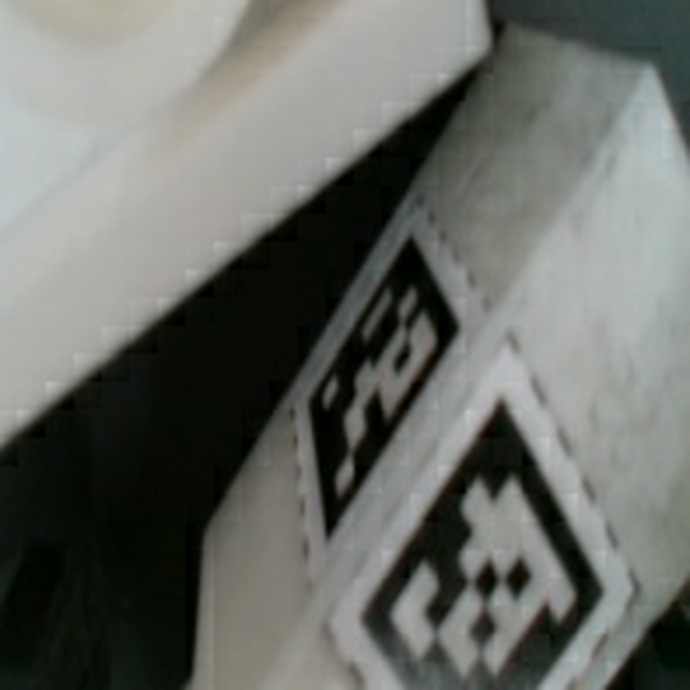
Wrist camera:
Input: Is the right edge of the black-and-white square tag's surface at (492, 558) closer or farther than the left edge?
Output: Farther.
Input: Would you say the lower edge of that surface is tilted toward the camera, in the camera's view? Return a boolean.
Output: False
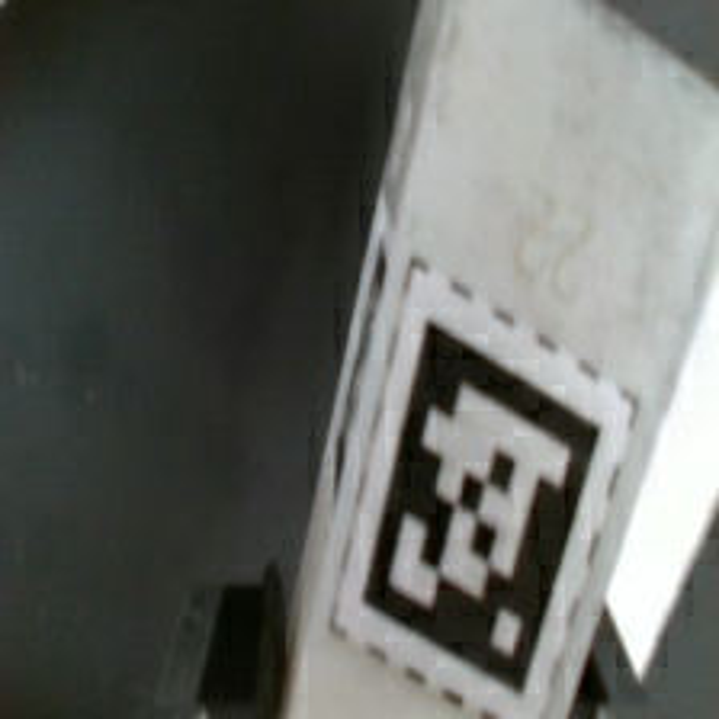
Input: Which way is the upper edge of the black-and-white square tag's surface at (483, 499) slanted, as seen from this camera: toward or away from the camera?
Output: Toward the camera.
